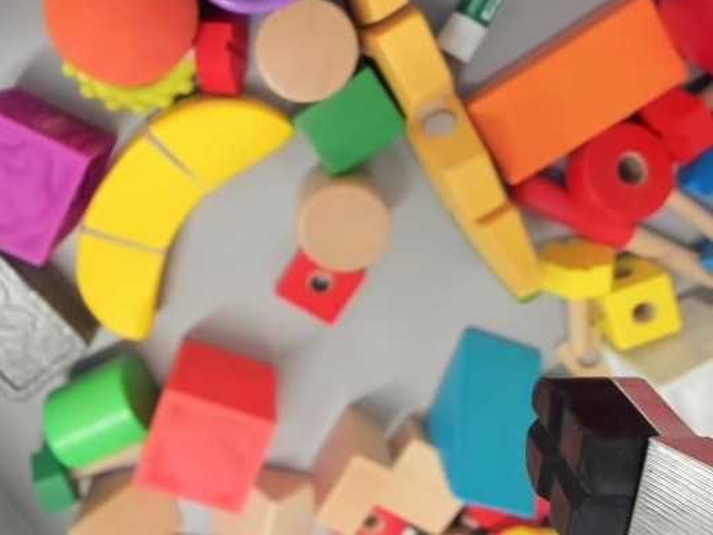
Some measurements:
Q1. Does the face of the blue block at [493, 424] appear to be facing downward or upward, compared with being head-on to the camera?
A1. Up.

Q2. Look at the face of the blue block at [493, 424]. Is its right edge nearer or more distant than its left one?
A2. More distant.

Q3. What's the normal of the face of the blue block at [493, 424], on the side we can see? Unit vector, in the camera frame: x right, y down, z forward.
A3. [0.27, -0.40, -0.87]

